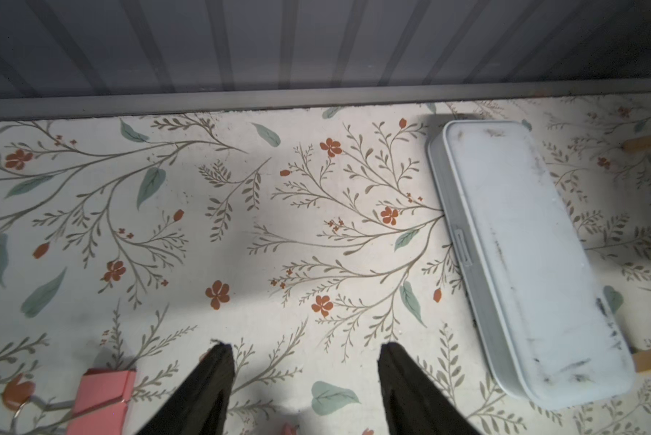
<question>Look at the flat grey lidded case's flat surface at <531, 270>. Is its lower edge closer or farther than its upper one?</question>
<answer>closer</answer>
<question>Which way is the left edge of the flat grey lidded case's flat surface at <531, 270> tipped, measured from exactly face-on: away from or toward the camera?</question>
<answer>toward</answer>
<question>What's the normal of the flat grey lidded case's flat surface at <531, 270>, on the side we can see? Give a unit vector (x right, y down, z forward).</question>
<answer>x=0.20, y=-0.31, z=-0.93</answer>
